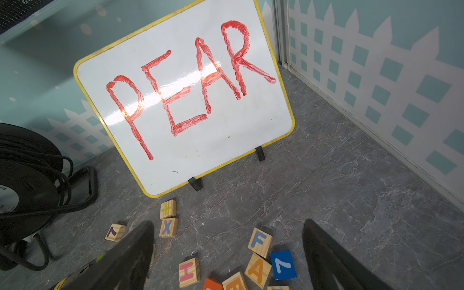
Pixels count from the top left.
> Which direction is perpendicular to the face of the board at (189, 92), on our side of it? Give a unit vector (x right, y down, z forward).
[0.10, 0.25, -0.96]
